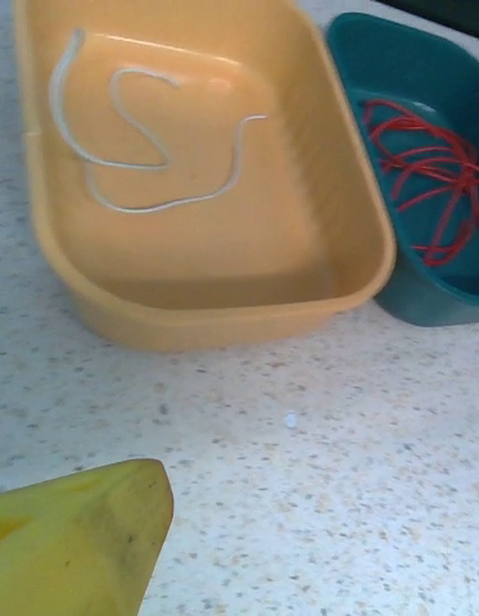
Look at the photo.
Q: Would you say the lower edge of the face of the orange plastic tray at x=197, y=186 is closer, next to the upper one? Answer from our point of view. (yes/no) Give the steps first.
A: Normal (right, down, forward): [0.23, -0.43, -0.87]
Result: Yes
